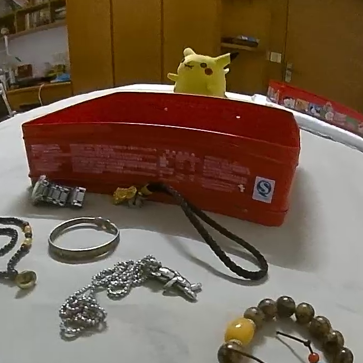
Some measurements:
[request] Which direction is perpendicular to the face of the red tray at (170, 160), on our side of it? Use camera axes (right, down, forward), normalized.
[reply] (-0.27, 0.32, -0.91)
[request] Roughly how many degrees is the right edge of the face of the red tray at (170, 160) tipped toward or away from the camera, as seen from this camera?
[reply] 18 degrees toward
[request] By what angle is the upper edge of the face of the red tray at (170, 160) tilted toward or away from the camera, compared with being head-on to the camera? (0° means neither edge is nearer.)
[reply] 16 degrees toward
